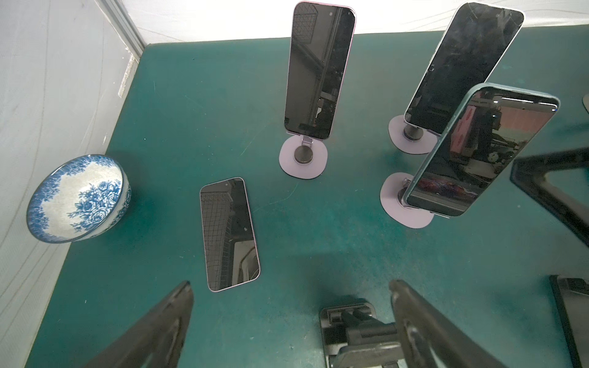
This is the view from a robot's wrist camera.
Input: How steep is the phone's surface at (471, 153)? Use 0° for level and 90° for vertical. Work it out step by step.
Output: Normal (right, down, forward): [-0.27, 0.60, -0.75]
Up: [0.00, -0.42, -0.91]
Result: 64 deg.
